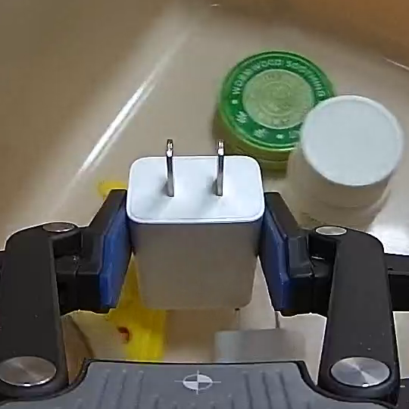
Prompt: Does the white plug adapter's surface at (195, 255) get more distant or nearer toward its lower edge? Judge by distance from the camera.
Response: more distant

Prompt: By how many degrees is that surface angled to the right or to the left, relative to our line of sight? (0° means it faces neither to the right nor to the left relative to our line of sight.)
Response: to the right by 1 degree

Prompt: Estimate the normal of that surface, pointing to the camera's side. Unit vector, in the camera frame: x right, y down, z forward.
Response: [0.02, 0.75, -0.66]

